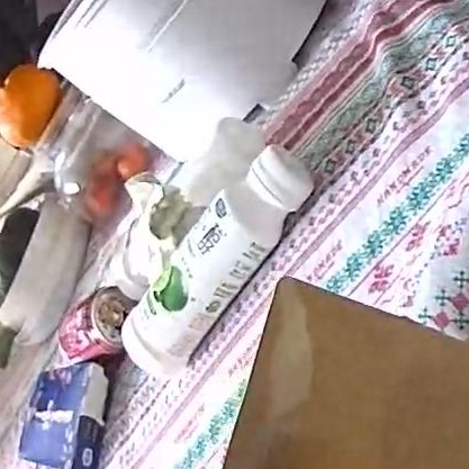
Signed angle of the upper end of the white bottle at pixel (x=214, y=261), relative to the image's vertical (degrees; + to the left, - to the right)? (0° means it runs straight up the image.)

-37

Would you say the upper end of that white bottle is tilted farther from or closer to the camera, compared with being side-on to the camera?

Closer

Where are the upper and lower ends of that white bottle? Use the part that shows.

(x=296, y=160) and (x=139, y=368)

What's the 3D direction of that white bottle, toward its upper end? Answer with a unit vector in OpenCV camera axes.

(0.62, -0.72, -0.31)

